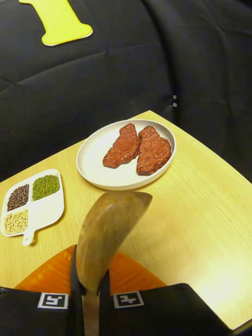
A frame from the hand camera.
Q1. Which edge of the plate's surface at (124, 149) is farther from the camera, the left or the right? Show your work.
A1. Normal (right, down, forward): [-0.39, -0.59, -0.71]
Result: the left edge

